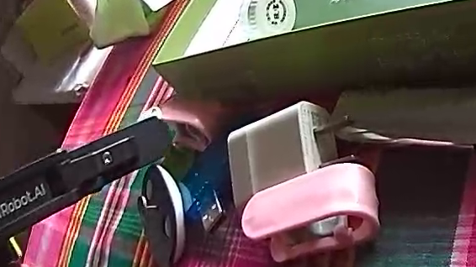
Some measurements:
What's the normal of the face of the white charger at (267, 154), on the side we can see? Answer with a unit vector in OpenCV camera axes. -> (-0.73, -0.18, -0.65)
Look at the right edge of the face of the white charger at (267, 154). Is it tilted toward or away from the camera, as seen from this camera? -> toward
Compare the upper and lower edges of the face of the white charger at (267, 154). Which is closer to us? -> the lower edge
